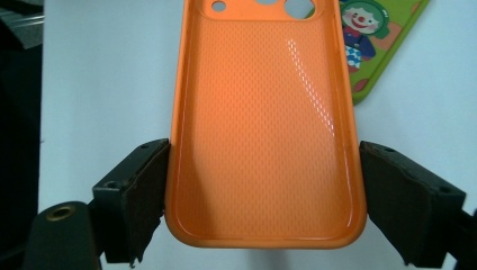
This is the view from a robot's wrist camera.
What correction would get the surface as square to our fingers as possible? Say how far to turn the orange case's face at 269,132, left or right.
0 degrees
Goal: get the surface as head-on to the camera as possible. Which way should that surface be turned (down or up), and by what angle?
turn it 20 degrees down
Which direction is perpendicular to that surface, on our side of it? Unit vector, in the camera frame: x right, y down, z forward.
x=0.01, y=-0.33, z=-0.94
